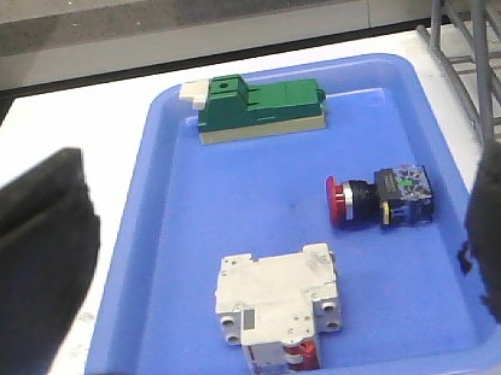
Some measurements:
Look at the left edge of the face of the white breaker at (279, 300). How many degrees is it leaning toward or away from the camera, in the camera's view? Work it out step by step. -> Normal (right, down, forward): (-0.19, -0.70, -0.69)
Result: away by 11 degrees
